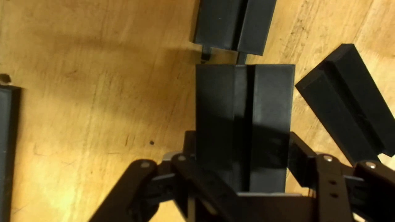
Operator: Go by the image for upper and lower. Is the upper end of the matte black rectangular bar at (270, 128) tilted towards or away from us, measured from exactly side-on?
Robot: Towards us
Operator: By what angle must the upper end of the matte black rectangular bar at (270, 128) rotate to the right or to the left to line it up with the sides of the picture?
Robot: Turn it 4° to the left
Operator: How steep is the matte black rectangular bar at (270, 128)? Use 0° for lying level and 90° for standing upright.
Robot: 6°
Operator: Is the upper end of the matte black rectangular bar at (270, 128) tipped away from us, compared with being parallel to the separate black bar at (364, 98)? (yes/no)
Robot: Yes
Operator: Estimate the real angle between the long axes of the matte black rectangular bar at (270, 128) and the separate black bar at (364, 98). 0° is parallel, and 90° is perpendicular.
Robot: 39°
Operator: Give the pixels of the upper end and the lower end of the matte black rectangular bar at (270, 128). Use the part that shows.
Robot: (275, 64) and (265, 194)
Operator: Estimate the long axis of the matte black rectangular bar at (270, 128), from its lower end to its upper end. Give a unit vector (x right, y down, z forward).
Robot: [0.02, -0.98, -0.18]
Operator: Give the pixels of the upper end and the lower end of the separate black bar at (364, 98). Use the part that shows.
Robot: (340, 44) and (390, 156)
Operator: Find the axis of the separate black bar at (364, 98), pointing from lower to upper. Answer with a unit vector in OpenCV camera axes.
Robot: [-0.58, -0.75, -0.32]
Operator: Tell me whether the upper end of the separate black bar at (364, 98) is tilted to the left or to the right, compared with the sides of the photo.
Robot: To the left
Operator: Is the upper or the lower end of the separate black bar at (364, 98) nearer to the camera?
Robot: The upper end
